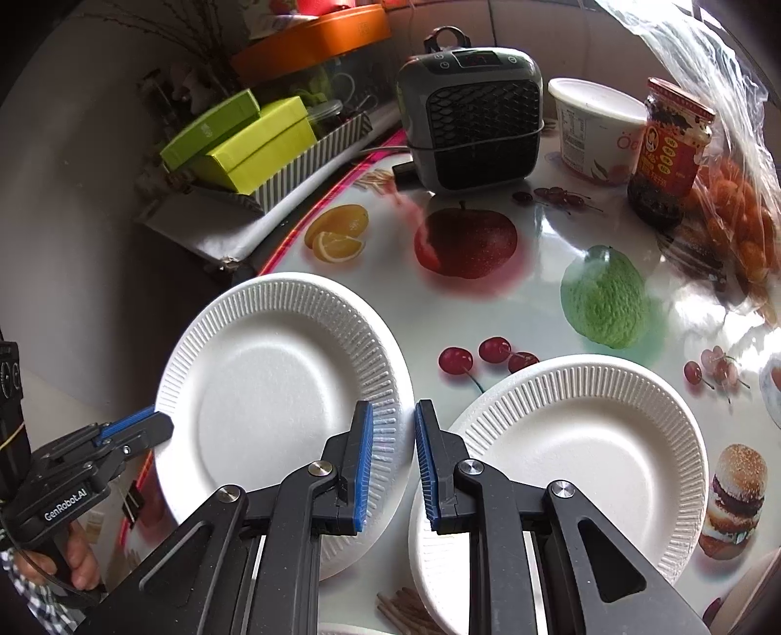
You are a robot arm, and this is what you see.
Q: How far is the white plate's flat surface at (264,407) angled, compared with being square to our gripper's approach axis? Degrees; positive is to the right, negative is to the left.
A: -16
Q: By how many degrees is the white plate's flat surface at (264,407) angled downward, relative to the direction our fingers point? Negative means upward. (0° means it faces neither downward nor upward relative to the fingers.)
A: -37
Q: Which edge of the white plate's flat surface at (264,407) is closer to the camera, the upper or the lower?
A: the lower edge
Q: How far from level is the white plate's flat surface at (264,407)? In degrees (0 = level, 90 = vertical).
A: 7 degrees
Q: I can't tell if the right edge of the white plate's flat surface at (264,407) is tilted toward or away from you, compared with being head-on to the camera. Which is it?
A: toward me
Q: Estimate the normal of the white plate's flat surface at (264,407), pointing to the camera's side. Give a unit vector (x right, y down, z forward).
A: (-0.22, -0.42, -0.88)
